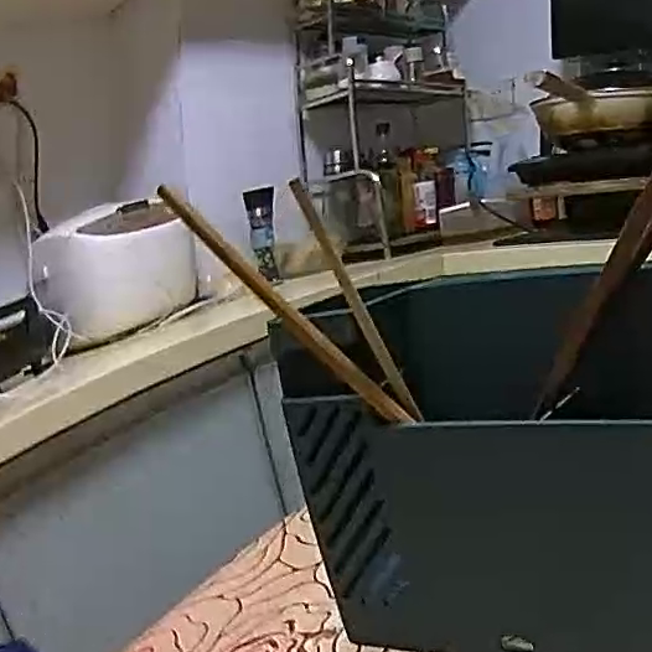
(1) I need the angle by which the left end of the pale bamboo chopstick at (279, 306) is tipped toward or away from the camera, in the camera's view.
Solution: away by 6°
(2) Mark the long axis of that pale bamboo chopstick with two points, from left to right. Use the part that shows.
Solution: (160, 185) and (405, 425)
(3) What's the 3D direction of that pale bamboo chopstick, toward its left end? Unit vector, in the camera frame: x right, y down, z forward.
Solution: (-0.73, -0.68, 0.03)
